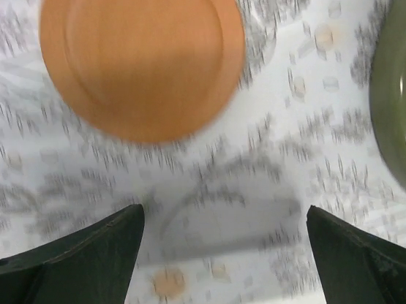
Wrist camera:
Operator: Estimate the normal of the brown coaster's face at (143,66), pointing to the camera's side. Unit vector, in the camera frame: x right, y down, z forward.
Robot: (-0.01, 0.16, -0.99)
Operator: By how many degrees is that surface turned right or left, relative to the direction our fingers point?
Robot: 6° right
